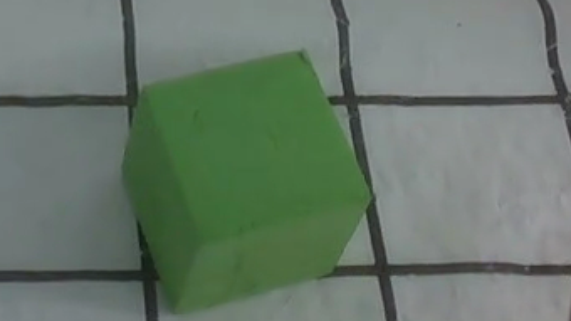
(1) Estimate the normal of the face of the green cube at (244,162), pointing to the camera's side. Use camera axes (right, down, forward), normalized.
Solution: x=0.21, y=-0.45, z=-0.87
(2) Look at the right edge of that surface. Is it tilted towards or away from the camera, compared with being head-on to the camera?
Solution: away from the camera
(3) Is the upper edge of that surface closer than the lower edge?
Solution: no
